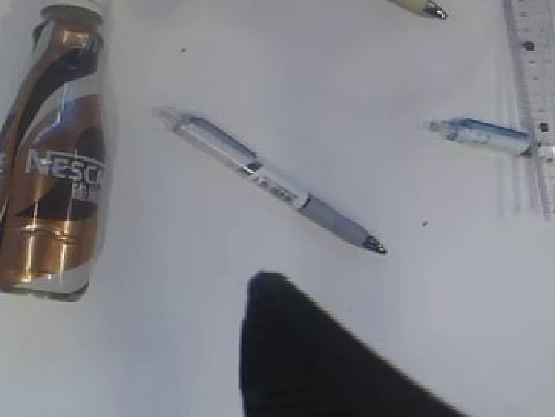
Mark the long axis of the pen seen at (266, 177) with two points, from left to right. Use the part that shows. (158, 106) and (384, 254)
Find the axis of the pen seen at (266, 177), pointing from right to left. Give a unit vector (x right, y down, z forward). (-0.79, -0.53, -0.31)
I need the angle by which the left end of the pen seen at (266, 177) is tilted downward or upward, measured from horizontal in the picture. Up by 33°
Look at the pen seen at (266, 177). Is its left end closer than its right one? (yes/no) Yes
